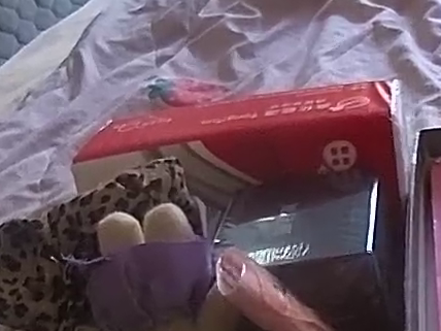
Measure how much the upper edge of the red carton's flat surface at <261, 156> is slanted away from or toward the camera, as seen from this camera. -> Toward the camera by 2°
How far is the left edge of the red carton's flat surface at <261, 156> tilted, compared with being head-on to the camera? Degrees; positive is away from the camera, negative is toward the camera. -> 15
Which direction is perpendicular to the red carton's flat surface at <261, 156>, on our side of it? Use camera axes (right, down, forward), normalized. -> x=-0.32, y=0.05, z=-0.94
